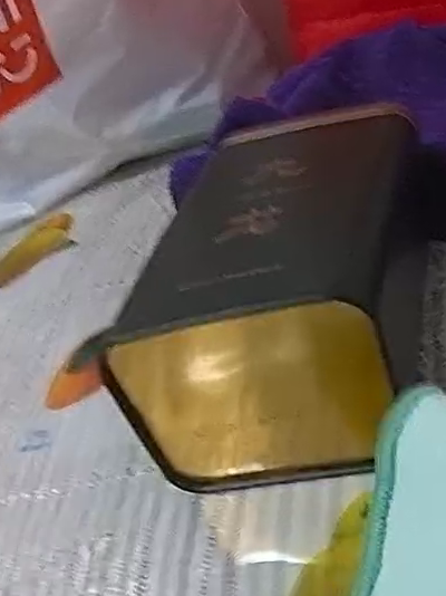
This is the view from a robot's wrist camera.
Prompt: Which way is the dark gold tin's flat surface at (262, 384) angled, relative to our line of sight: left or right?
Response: Left

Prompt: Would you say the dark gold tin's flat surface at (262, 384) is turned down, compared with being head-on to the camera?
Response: Yep

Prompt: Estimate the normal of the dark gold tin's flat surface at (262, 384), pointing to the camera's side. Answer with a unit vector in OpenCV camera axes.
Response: x=-0.25, y=0.61, z=-0.75

